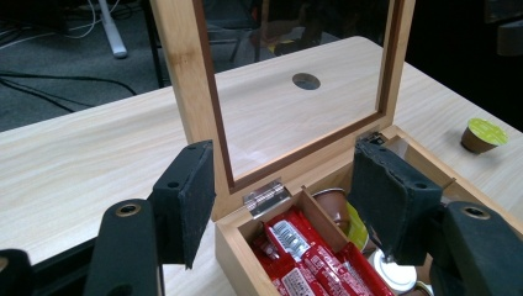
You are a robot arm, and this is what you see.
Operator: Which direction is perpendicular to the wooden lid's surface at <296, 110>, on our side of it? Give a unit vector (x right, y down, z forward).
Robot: (0.59, 0.36, -0.72)
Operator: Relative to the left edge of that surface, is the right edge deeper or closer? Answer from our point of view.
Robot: Deeper
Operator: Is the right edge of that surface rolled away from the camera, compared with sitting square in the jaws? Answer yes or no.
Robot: Yes
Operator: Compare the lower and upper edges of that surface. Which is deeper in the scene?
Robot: The lower edge
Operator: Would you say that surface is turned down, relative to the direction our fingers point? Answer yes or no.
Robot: Yes
